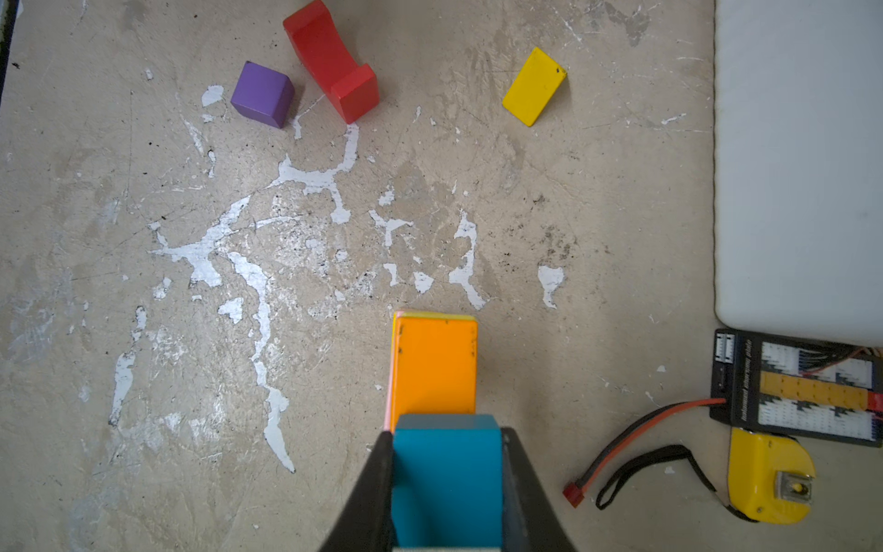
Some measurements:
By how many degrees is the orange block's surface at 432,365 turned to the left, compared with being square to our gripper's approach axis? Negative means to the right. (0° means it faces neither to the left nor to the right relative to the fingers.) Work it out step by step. Normal (right, down, forward): (0.12, -0.10, -0.99)
Fingers: (-0.01, -0.46, 0.89)
Result: -7
